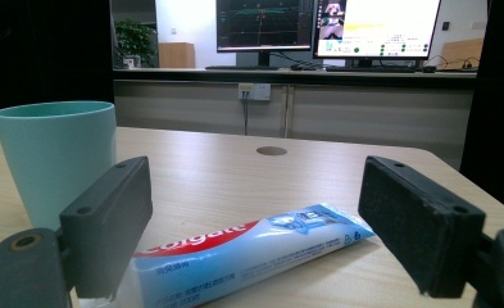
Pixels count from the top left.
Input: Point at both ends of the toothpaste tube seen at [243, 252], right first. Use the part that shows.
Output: [364, 212] and [114, 293]
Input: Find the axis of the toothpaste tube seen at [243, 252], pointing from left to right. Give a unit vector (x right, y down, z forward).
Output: (0.80, -0.08, 0.59)
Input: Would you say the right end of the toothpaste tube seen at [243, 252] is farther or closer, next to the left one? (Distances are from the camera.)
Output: Farther.
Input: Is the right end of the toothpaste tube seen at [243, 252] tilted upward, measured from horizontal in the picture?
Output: Yes.
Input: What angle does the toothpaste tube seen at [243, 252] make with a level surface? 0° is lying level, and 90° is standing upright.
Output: 5 degrees.
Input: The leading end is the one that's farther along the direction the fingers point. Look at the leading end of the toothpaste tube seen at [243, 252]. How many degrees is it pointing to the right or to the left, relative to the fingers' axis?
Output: Right by 58 degrees.
